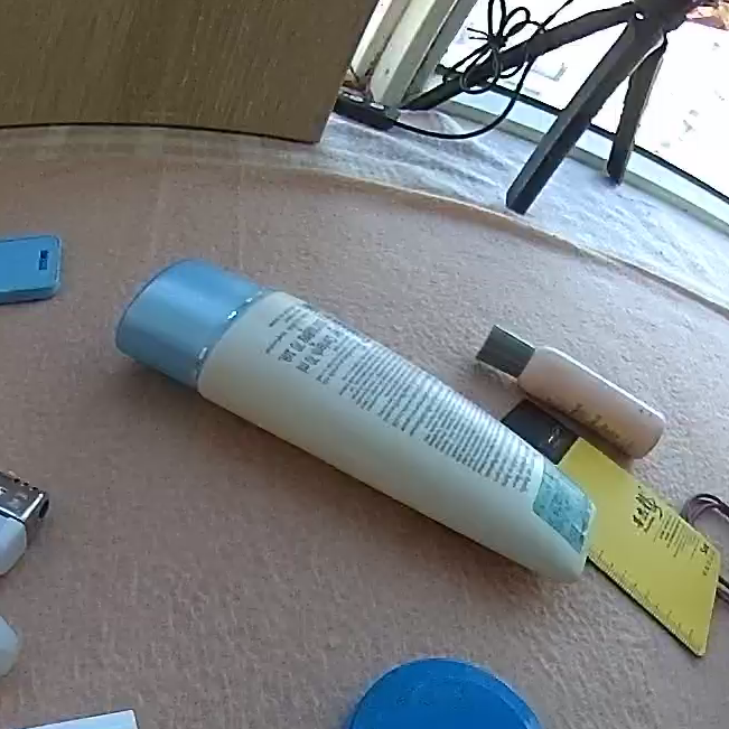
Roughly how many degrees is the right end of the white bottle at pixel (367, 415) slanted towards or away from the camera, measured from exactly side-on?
3 deg towards.
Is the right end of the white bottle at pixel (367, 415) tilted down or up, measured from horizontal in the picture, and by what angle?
29 deg down.
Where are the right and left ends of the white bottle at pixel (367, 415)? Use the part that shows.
(593, 554) and (131, 299)
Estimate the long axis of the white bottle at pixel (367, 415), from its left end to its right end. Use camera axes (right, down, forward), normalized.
(0.86, 0.50, -0.08)
